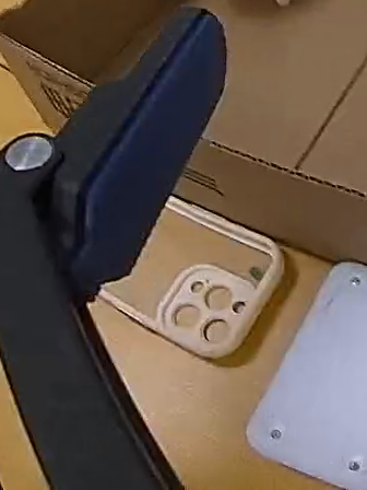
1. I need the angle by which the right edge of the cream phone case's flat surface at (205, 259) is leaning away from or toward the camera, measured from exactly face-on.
23° toward
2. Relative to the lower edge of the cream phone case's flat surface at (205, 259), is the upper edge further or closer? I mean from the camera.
further
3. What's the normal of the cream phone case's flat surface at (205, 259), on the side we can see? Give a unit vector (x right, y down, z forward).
x=-0.37, y=-0.48, z=-0.80
